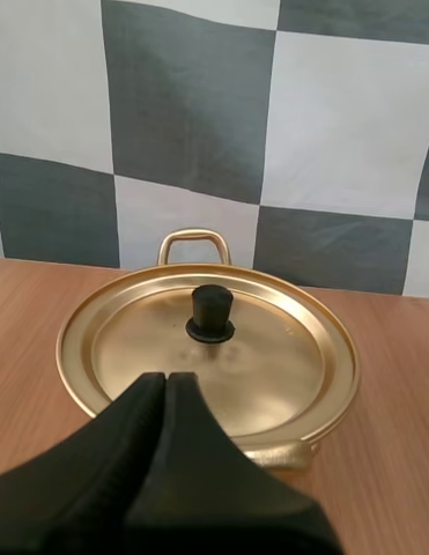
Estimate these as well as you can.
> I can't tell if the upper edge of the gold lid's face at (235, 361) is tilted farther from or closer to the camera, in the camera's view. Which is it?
Farther
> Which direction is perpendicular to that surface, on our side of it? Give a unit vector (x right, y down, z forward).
(0.07, -0.85, -0.52)
